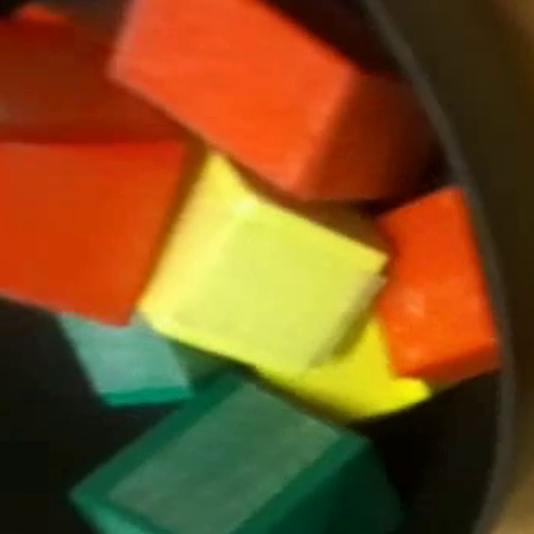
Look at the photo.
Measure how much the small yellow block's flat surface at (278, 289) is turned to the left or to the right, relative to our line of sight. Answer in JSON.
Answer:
{"direction": "right", "degrees": 4}
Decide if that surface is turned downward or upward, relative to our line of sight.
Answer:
down
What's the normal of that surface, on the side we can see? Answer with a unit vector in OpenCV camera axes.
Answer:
x=0.06, y=0.54, z=-0.84
